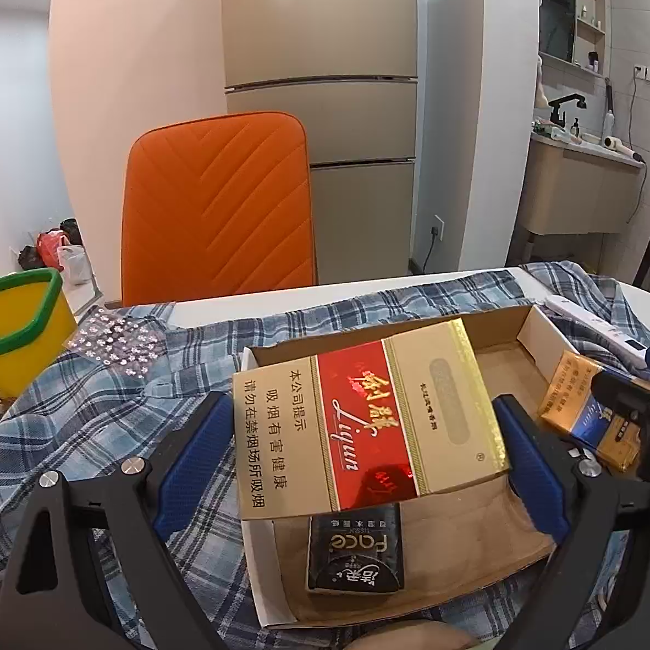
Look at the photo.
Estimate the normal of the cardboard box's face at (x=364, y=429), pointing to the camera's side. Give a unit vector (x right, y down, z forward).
(-0.29, -0.50, -0.82)
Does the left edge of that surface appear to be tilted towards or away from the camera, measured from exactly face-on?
Away
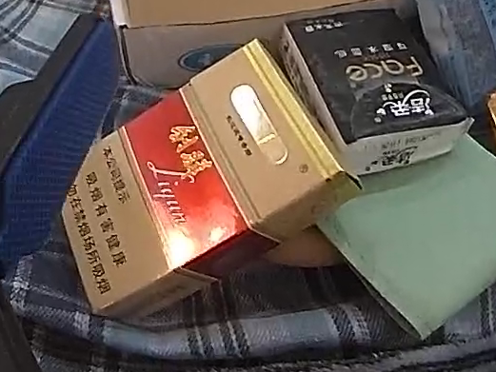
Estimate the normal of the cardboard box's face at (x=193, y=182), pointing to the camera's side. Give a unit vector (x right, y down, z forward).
(-0.39, -0.30, -0.87)
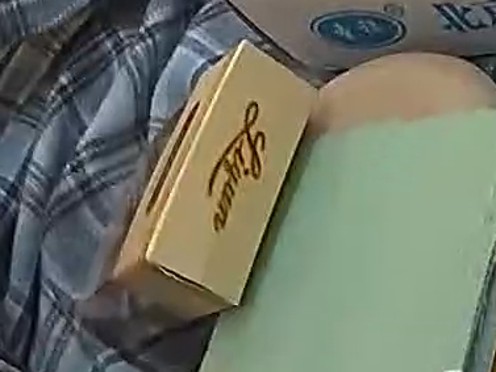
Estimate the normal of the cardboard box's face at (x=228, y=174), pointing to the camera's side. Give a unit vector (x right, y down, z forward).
(0.40, -0.24, -0.88)
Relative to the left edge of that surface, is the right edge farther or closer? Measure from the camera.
Farther
